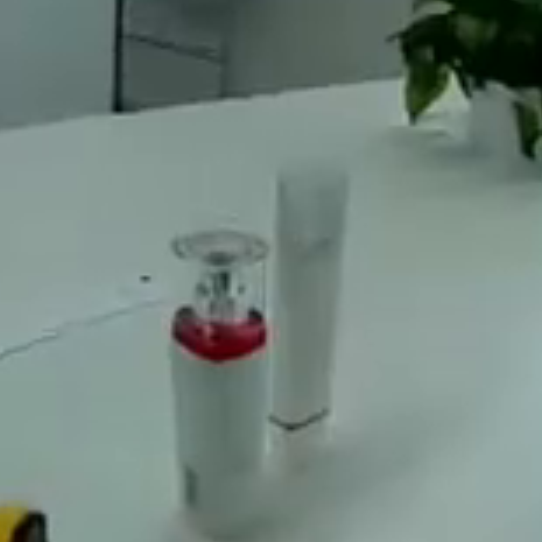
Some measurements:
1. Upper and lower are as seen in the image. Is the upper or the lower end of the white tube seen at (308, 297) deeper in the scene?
the lower end
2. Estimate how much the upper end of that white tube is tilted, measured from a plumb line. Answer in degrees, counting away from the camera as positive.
-1
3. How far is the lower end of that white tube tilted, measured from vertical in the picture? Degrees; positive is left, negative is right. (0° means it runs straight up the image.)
2
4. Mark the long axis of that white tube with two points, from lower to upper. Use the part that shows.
(304, 432) and (313, 161)
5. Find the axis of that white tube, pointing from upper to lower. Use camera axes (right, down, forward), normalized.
(-0.01, 0.90, 0.44)
